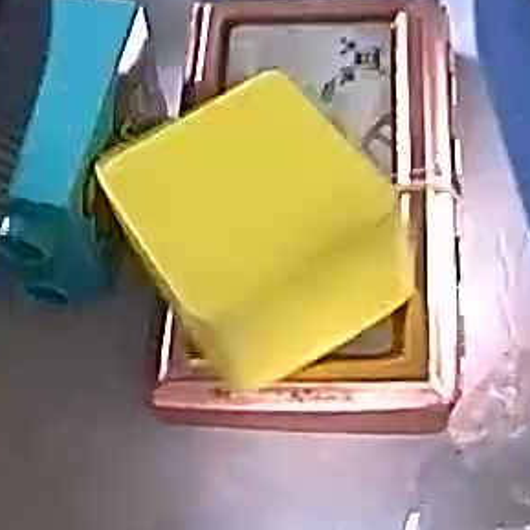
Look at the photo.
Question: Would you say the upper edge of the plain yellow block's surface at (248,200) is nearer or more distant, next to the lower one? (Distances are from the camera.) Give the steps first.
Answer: Normal (right, down, forward): [-0.12, -0.35, -0.93]
Result: more distant

